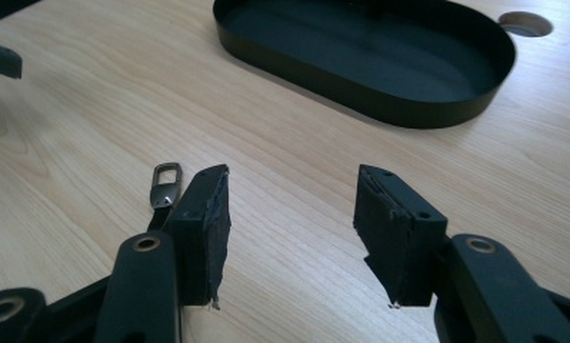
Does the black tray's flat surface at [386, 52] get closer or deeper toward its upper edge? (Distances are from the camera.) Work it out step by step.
Normal (right, down, forward): x=-0.04, y=-0.55, z=-0.83
Result: deeper
